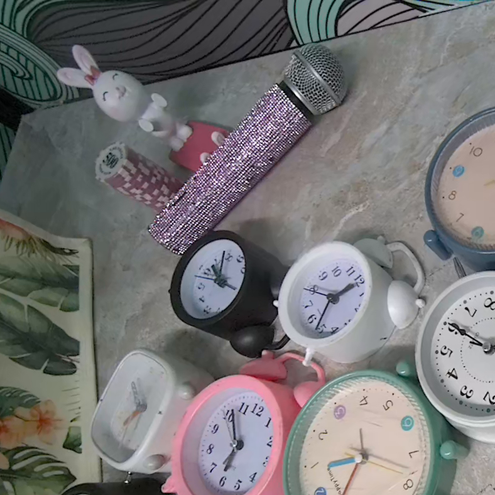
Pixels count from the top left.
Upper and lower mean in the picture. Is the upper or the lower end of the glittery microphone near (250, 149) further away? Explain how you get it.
Ends: upper (335, 56); lower (163, 245)
Axis, lower to upper (right, down, forward): [0.63, -0.73, -0.27]
Result: Lower
